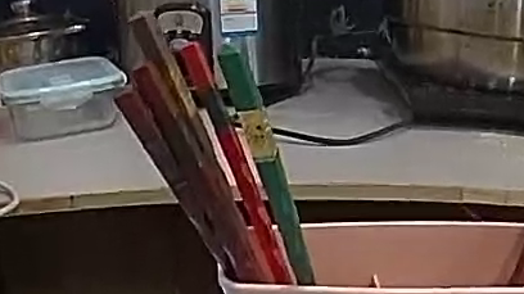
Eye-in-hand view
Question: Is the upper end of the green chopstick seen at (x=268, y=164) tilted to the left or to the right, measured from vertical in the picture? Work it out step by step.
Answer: Ends: upper (x=225, y=44); lower (x=308, y=285)
Result: left

